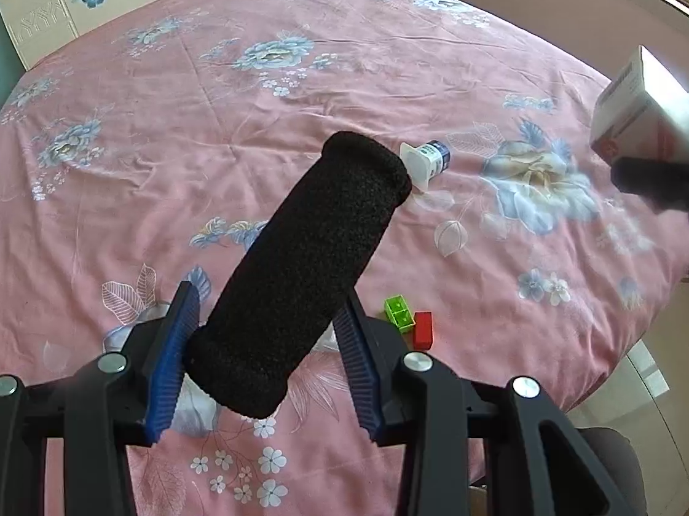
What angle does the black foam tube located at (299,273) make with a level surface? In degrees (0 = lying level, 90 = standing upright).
13°

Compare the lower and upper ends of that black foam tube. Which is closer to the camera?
Lower

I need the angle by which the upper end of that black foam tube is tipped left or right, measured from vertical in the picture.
32° right

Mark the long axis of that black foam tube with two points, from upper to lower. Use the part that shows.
(377,143) and (215,399)

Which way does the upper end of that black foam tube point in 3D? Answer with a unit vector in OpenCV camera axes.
(0.49, -0.84, 0.23)

